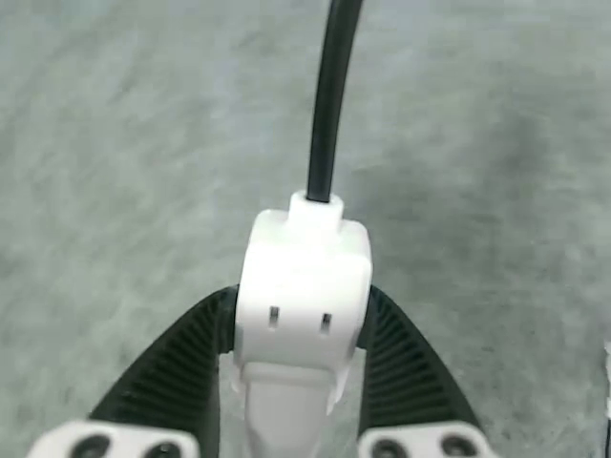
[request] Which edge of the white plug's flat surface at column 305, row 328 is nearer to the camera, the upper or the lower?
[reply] The upper edge
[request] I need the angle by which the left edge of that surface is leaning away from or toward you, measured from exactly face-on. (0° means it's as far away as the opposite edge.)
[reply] Toward me by 4°
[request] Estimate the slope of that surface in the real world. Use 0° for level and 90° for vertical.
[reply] 6°
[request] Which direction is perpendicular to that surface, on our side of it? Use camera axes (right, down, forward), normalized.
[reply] x=0.07, y=0.14, z=-0.99
